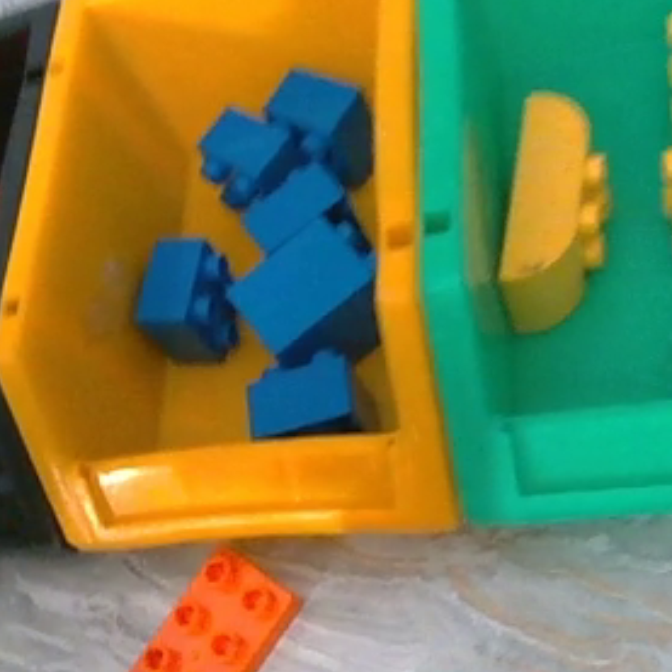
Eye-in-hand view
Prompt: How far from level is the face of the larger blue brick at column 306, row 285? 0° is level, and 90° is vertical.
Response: 1 degree

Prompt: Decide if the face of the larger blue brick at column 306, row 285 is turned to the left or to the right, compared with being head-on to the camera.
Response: Left

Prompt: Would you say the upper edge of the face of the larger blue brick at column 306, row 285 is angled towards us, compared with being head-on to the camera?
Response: No

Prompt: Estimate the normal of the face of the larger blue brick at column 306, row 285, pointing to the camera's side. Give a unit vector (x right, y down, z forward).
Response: (-0.33, -0.45, -0.83)

